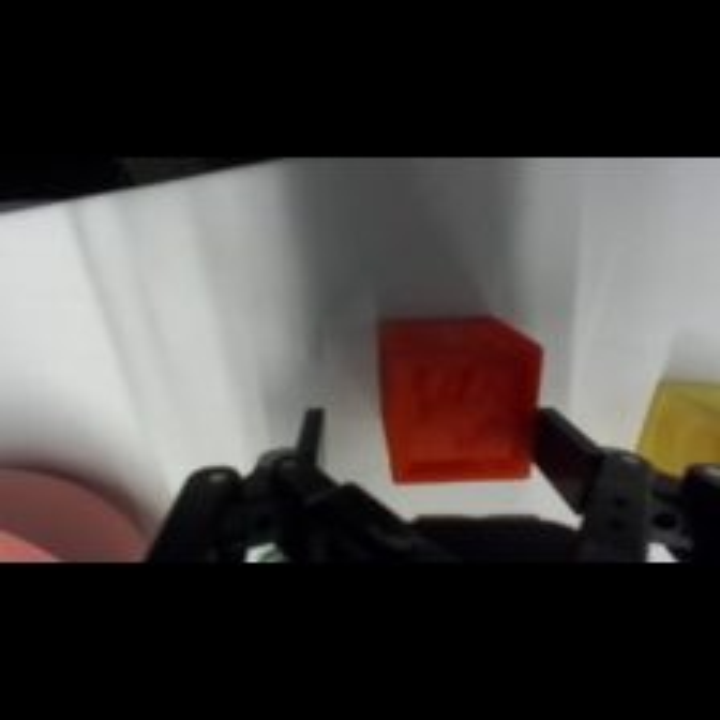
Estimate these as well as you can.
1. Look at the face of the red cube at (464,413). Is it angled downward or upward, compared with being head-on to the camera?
Down
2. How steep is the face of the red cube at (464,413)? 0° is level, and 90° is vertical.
1°
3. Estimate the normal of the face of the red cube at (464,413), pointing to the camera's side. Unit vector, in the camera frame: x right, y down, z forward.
x=-0.01, y=0.28, z=-0.96
